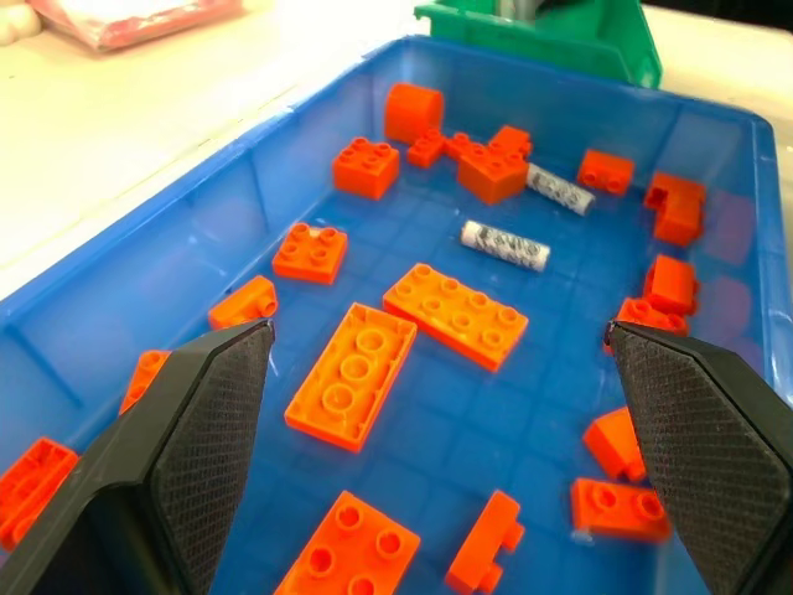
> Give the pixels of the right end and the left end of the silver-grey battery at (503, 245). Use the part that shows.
(547, 261) and (461, 230)
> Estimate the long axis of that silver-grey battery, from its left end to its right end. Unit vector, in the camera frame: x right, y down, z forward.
(0.89, 0.36, -0.27)
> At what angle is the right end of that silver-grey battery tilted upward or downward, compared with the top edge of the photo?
20° down
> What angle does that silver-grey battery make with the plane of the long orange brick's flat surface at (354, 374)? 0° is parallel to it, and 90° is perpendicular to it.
0°
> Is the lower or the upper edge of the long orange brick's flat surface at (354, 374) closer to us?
lower
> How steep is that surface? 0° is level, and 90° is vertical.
1°
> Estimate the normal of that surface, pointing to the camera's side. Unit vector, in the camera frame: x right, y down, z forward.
(0.05, -0.68, -0.73)
